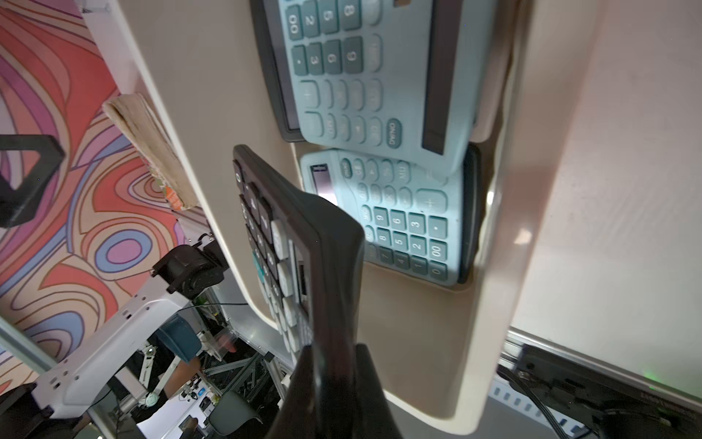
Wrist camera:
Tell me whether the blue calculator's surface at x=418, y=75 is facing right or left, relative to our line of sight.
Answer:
Left.
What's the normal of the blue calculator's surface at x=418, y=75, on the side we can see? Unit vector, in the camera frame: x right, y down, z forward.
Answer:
[-0.71, 0.45, -0.54]
